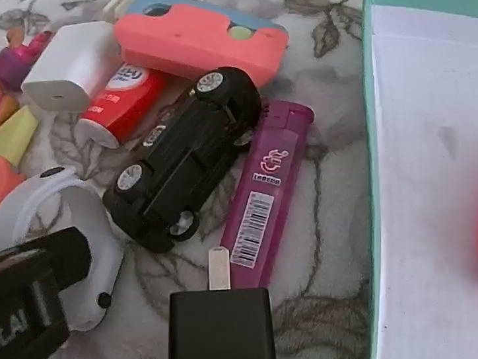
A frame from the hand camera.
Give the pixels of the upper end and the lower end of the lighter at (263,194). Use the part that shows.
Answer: (288,100) and (238,289)
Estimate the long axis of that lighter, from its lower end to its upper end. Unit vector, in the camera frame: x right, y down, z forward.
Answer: [0.26, -0.88, 0.40]
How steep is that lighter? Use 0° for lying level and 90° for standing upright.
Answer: 1°.
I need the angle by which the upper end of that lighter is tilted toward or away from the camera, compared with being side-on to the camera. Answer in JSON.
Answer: {"direction": "away", "degrees": 24}
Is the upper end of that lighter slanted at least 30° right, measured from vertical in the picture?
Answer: No.
